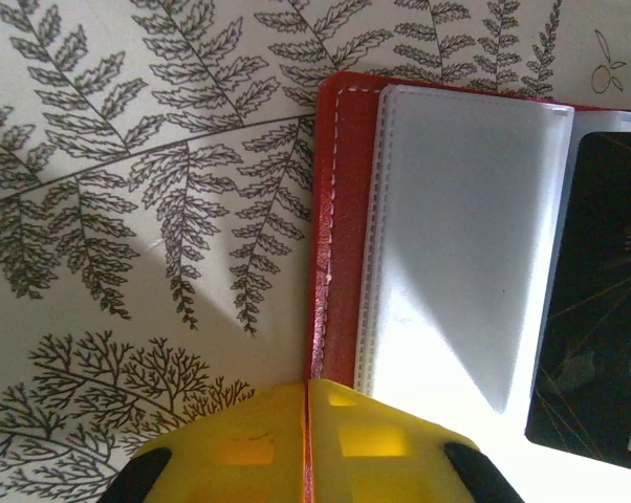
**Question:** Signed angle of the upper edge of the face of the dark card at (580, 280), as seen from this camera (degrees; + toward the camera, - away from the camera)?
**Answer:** 13

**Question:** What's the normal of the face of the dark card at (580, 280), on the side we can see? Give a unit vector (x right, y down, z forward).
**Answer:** x=-0.63, y=0.16, z=-0.76

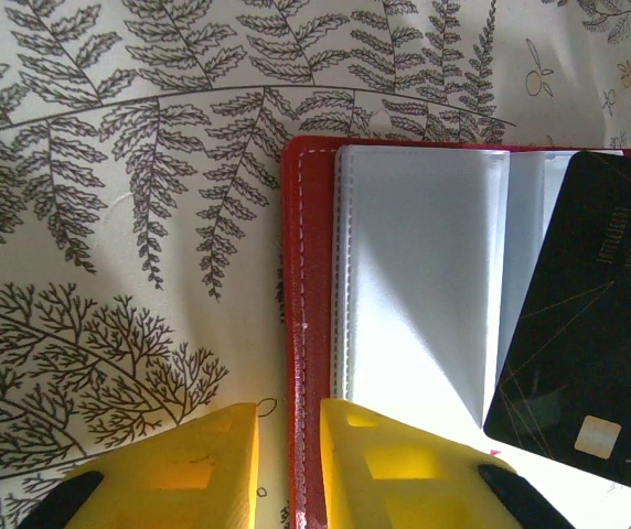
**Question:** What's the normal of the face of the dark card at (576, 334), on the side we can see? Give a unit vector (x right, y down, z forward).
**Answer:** x=-0.40, y=0.09, z=-0.91

